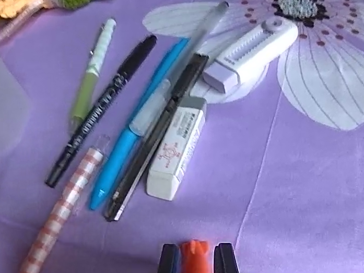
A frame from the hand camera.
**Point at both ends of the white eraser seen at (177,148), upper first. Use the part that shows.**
(198,98) and (155,198)

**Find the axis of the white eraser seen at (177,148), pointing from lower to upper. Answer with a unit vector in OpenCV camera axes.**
x=0.35, y=-0.82, z=0.45

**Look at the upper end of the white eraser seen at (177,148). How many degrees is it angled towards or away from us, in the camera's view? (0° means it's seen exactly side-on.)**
away from us by 25 deg

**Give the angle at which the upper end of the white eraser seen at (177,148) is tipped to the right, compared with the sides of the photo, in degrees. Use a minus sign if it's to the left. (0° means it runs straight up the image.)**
23

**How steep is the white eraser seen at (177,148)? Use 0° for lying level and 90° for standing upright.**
2 deg

